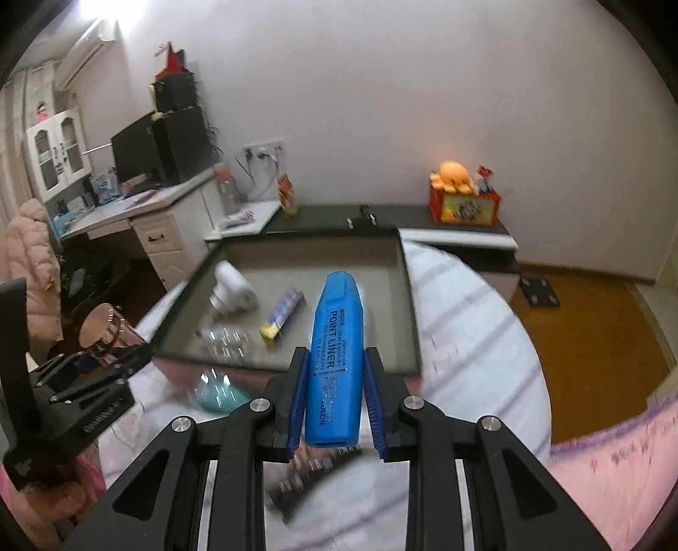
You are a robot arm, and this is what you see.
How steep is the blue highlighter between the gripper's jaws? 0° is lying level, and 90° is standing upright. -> 4°
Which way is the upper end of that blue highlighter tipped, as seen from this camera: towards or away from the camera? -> Away
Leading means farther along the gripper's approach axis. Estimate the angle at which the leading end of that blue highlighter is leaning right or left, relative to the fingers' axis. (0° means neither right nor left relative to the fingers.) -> 5° right
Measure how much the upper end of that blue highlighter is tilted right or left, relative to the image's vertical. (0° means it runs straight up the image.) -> 4° right
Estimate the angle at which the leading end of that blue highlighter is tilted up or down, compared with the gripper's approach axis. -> 31° up
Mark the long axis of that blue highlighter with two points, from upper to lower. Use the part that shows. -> (344, 270) and (330, 449)
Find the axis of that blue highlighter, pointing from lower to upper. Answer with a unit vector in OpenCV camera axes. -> [0.06, -0.67, 0.74]
